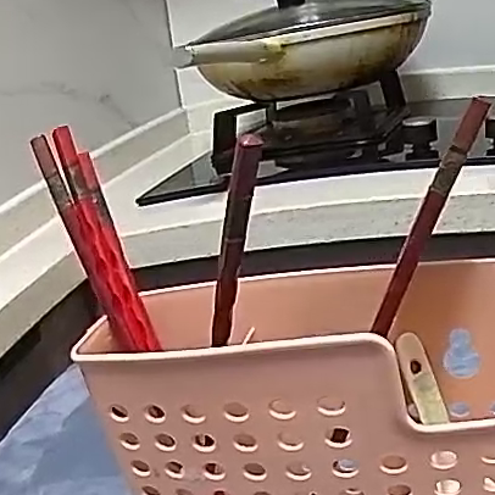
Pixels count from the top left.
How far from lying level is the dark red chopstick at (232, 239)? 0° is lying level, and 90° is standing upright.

62°

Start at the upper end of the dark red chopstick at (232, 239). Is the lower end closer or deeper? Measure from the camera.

deeper

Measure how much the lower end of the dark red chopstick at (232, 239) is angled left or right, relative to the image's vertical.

8° left

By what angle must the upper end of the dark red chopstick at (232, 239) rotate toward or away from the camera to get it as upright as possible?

turn it 23° away from the camera

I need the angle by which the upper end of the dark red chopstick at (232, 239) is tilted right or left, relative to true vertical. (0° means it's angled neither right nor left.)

17° right

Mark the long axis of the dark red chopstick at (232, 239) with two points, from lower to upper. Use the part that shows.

(219, 346) and (250, 133)

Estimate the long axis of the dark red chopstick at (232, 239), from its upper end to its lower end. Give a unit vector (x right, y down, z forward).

[-0.10, 0.77, 0.63]

